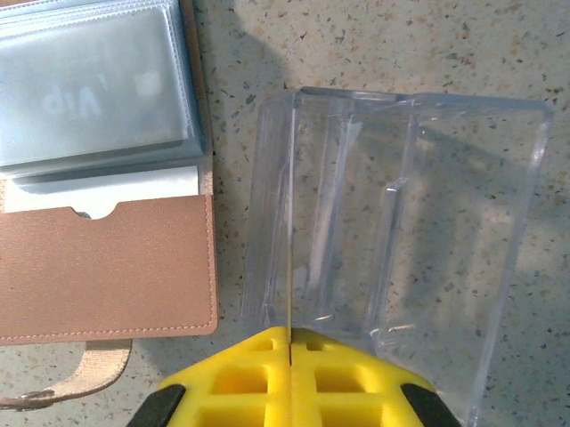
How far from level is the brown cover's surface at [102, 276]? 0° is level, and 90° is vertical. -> 17°.
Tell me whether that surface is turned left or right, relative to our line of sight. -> Left.
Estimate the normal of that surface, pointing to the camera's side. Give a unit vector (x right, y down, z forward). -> [-0.10, -0.12, -0.99]
